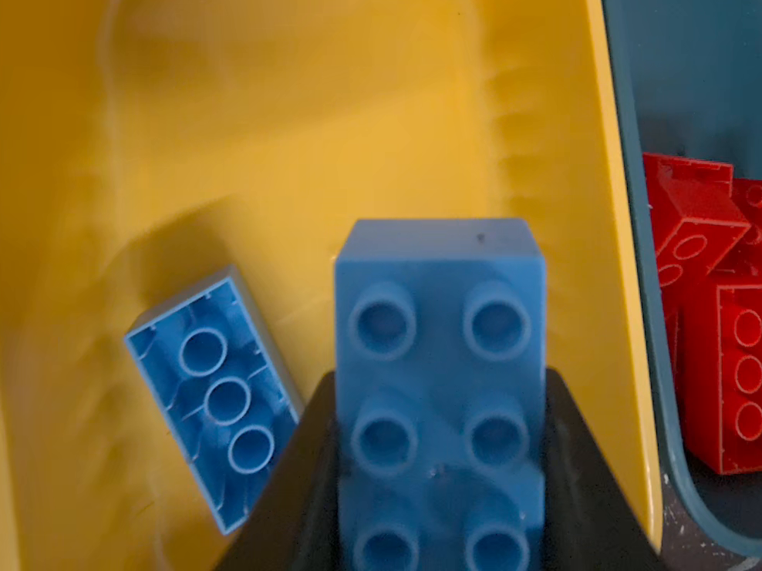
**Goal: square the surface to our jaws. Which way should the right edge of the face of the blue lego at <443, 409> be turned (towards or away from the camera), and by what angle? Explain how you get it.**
Normal (right, down, forward): [-0.13, 0.36, -0.92]
Line between the fingertips: [0.99, 0.01, -0.10]
Result: Turn it 2° away from the camera

